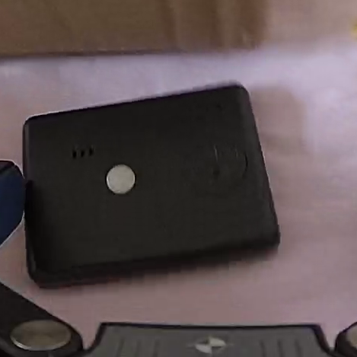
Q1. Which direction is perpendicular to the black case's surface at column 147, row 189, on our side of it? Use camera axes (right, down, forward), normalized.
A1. [-0.07, -0.34, -0.94]

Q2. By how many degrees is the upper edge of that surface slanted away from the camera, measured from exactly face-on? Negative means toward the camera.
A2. 19

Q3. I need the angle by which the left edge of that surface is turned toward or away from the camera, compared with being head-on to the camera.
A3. Away from the camera by 7°.

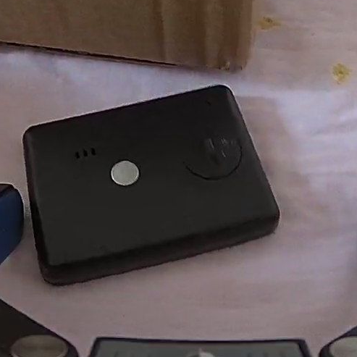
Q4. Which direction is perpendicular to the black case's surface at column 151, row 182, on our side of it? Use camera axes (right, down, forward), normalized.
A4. [-0.03, -0.48, -0.88]

